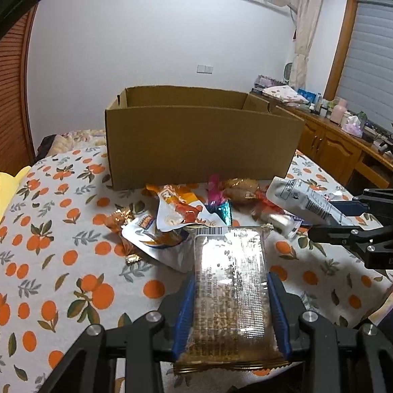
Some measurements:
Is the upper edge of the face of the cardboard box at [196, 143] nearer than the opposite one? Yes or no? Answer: Yes.
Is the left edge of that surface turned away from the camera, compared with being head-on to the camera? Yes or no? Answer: No.
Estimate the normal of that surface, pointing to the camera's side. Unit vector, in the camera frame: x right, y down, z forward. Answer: x=0.24, y=0.63, z=-0.74
